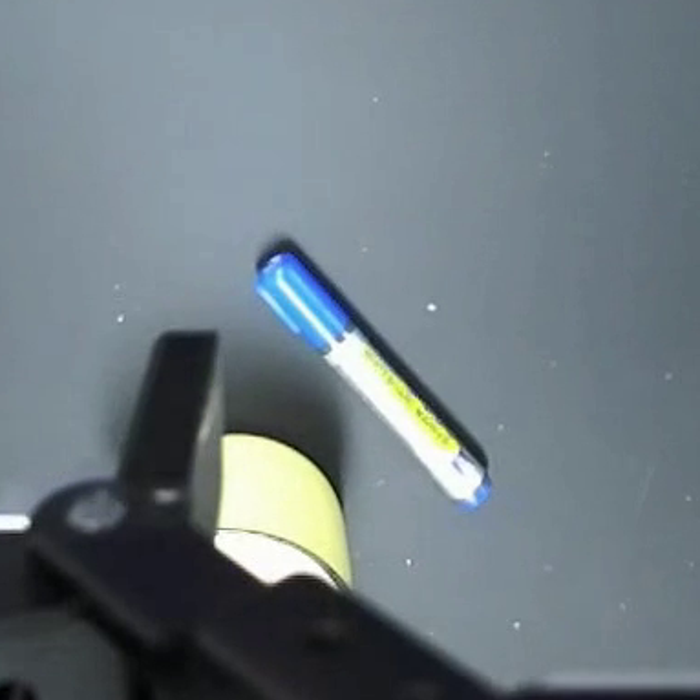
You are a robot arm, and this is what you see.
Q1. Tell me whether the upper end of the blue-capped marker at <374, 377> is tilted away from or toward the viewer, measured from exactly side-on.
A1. Toward the viewer.

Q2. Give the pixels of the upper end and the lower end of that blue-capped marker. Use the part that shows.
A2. <266, 259> and <485, 498>

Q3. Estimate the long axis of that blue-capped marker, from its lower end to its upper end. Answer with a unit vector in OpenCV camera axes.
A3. x=-0.65, y=-0.71, z=-0.27

